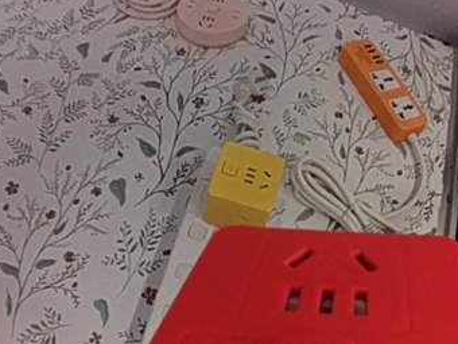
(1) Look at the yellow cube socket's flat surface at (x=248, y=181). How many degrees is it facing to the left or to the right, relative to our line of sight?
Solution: 10 degrees to the right
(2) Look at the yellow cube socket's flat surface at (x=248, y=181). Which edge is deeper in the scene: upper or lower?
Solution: the upper edge
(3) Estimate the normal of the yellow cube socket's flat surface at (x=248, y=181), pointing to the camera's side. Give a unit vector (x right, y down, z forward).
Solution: [0.12, -0.50, -0.86]
